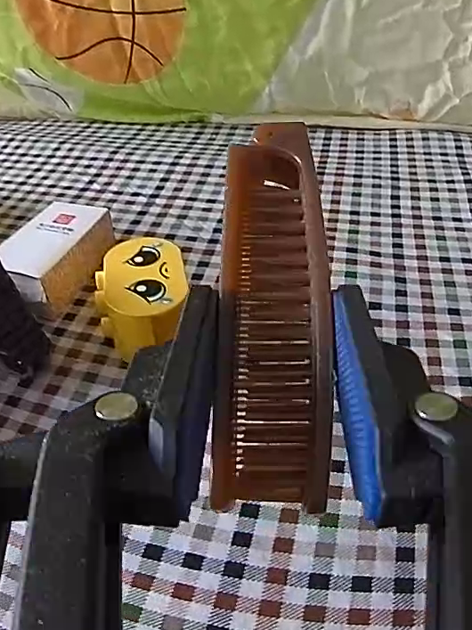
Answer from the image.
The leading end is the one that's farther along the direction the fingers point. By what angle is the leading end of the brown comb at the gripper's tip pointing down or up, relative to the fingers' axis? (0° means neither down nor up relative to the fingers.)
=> 39° up.
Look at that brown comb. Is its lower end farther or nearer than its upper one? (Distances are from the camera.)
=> Nearer.
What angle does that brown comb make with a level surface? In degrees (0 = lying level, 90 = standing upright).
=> 30°.
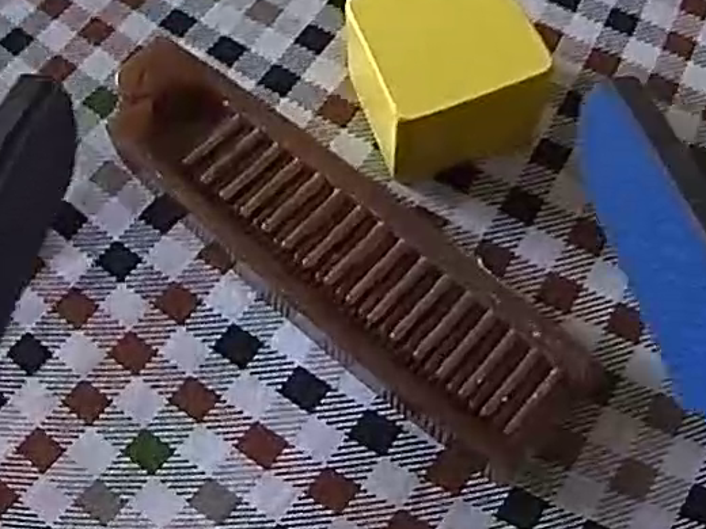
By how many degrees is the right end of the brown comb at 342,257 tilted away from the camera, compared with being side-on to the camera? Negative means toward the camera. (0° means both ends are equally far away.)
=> -16
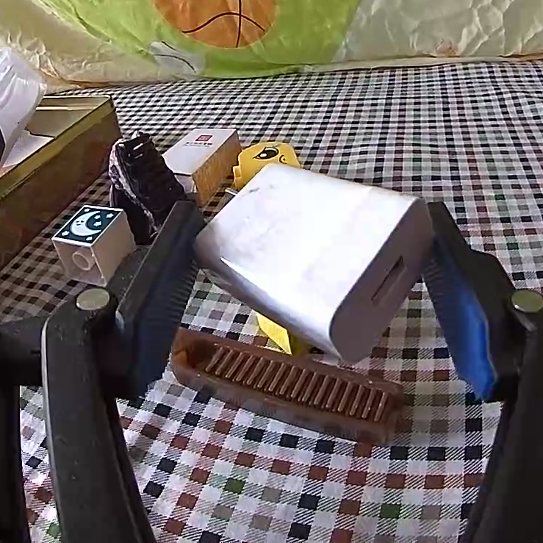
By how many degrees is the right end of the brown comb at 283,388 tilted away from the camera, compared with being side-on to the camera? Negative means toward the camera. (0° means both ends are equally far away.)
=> -21
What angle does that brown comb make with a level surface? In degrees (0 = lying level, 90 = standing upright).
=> 0°.
